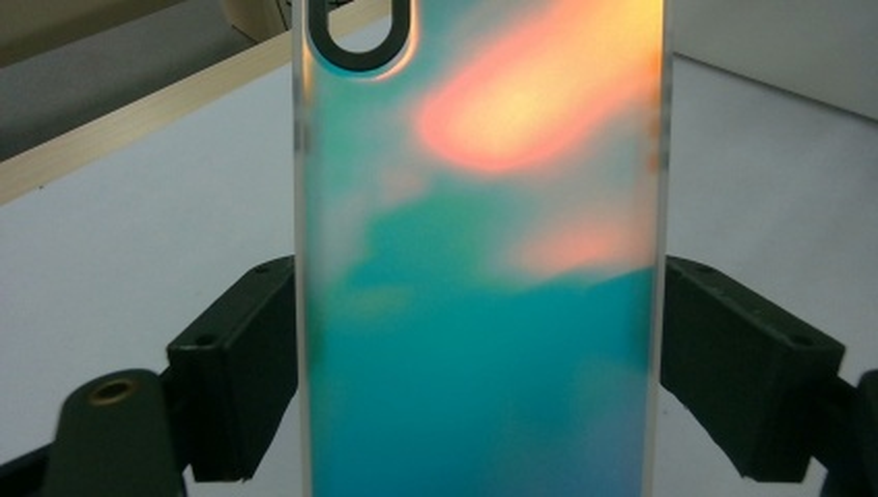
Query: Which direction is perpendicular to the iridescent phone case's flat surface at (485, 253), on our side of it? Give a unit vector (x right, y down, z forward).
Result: [0.02, 0.13, -0.99]
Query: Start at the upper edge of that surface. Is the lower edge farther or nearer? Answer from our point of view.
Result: farther
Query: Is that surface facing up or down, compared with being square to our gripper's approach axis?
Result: up
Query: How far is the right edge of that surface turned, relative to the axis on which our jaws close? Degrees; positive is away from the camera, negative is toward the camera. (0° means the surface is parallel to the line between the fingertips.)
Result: 1
